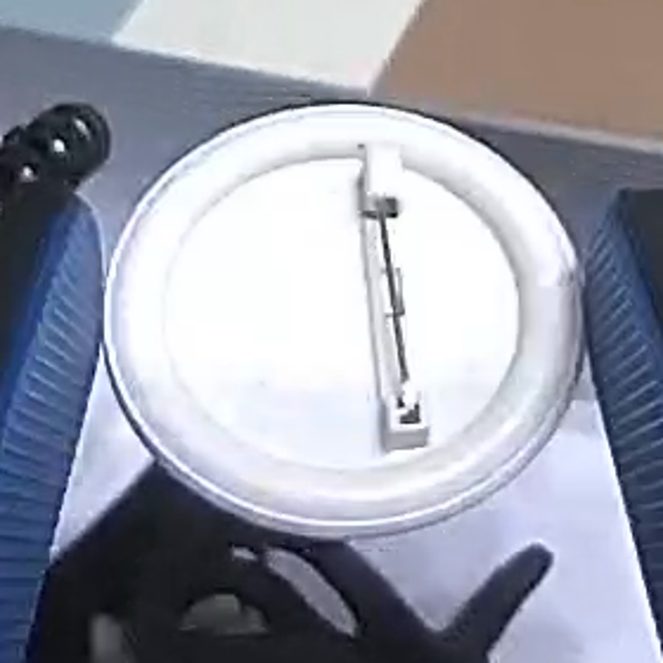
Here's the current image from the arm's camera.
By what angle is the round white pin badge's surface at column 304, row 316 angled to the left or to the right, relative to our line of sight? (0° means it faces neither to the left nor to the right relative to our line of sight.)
left by 2°
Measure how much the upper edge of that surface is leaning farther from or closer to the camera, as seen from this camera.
farther by 20°
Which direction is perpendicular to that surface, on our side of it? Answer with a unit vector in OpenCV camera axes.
[-0.01, -0.32, -0.95]
